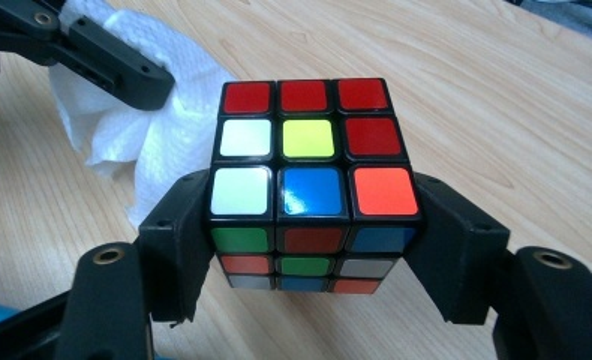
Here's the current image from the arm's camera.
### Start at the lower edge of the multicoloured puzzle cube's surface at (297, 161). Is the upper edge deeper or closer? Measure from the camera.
deeper

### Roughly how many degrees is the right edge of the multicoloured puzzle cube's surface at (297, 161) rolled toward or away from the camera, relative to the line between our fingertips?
3 degrees toward the camera

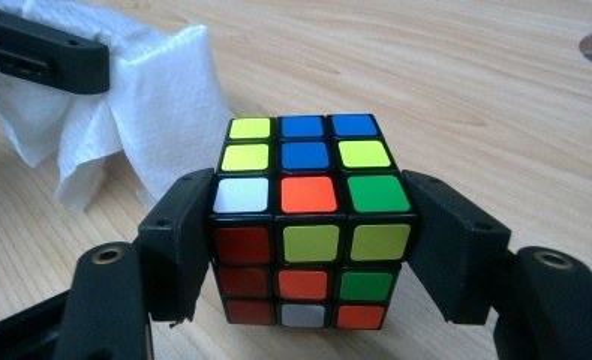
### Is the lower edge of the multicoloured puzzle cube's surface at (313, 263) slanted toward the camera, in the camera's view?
no

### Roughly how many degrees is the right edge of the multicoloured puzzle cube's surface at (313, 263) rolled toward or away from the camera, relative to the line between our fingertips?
2 degrees toward the camera

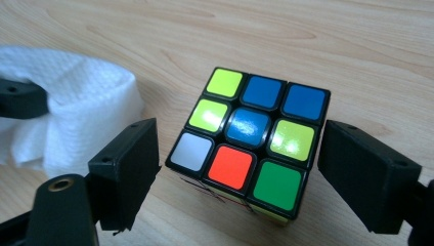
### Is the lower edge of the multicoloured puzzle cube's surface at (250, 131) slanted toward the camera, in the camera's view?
yes

